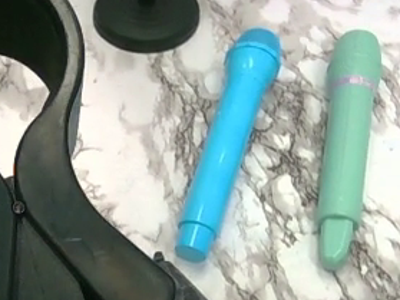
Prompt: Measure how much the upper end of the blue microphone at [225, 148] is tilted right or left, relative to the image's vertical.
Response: Right by 18 degrees.

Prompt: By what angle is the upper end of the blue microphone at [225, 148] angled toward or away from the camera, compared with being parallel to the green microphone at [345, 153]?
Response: Away from the camera by 1 degree.

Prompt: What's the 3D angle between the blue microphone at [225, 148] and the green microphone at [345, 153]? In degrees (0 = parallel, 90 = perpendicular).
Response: 4 degrees.

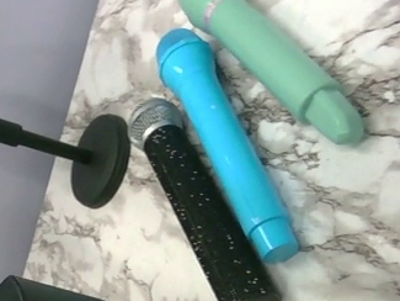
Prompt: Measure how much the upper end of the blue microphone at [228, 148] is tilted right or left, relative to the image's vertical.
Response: Left by 26 degrees.

